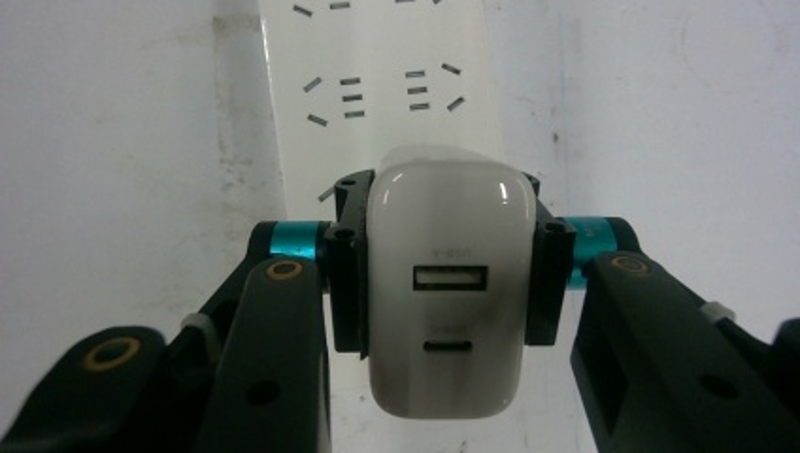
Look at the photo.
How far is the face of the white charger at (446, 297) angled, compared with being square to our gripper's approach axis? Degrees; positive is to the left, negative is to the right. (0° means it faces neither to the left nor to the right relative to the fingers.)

2

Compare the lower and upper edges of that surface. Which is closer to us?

The upper edge

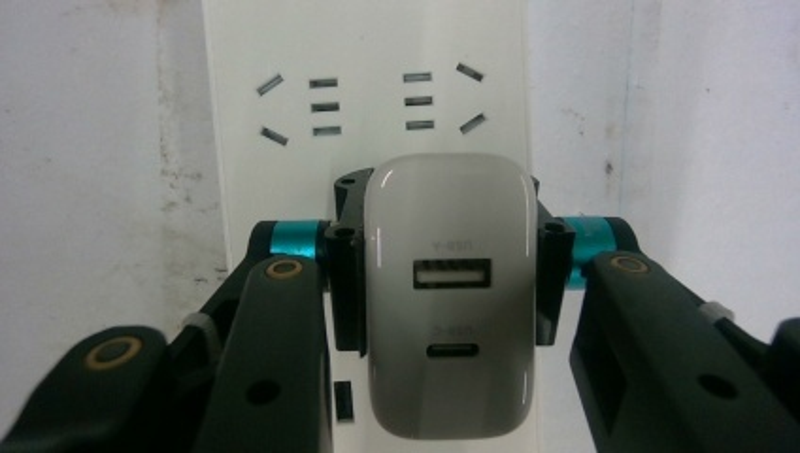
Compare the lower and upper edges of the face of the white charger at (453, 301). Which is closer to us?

The upper edge

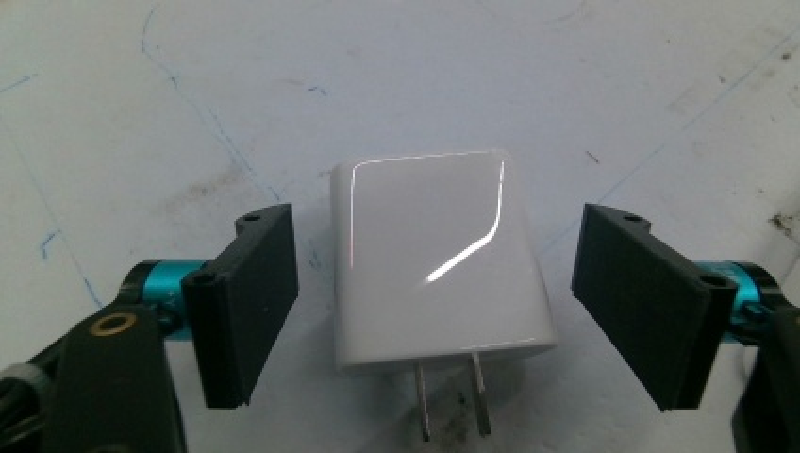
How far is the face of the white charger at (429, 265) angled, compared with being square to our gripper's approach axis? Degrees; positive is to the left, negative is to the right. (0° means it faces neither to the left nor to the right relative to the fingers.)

1

